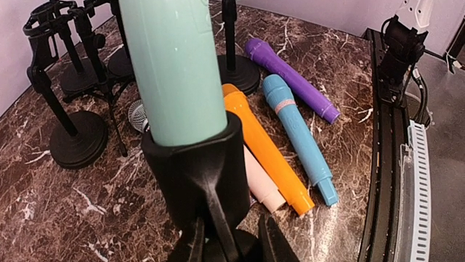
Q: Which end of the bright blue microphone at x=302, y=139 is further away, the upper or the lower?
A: Upper
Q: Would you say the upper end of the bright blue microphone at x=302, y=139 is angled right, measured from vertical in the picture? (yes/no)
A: No
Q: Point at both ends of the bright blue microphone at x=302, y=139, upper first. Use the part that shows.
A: x=268, y=76 and x=333, y=204
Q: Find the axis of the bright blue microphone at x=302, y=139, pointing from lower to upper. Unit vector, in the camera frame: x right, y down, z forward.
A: x=-0.31, y=-0.83, z=0.47
